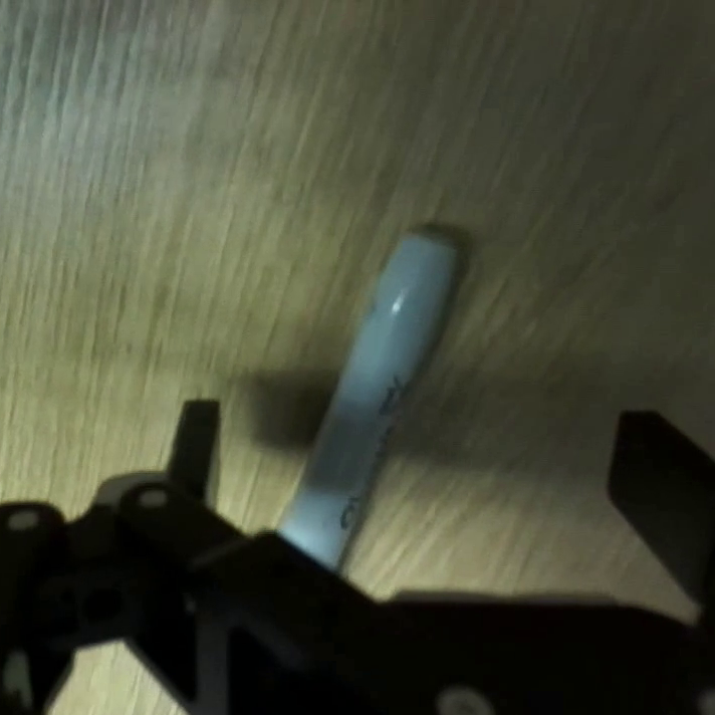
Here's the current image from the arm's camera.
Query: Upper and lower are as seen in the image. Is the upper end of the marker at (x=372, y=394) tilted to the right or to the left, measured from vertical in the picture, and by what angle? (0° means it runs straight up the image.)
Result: right by 22 degrees
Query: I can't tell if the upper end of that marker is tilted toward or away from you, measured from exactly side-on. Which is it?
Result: toward
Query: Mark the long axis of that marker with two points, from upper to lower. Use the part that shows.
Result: (x=438, y=229) and (x=306, y=559)
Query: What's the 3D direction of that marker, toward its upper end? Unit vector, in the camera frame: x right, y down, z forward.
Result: x=0.34, y=-0.88, z=-0.32
